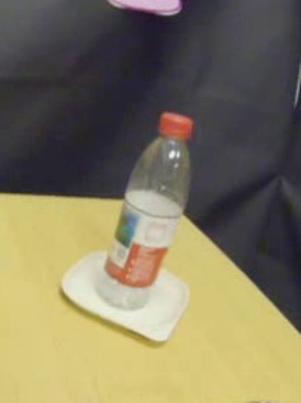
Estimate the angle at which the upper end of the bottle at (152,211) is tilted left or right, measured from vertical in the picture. 17 deg right
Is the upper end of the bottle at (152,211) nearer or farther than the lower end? nearer
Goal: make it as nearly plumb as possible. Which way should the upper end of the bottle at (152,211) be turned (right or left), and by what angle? 0 deg
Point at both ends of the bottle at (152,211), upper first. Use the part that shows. (177,113) and (117,307)
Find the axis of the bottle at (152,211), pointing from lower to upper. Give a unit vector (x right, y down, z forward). x=0.27, y=-0.94, z=-0.21
